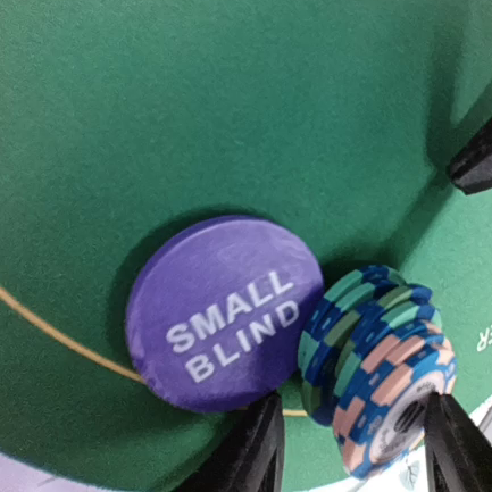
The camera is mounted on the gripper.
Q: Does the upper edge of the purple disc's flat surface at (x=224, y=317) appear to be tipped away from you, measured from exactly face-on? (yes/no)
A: no
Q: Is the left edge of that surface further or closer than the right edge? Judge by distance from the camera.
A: closer
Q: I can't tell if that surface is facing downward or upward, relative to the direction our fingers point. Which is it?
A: up
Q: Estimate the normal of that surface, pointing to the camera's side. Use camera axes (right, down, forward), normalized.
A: [0.38, 0.24, -0.89]
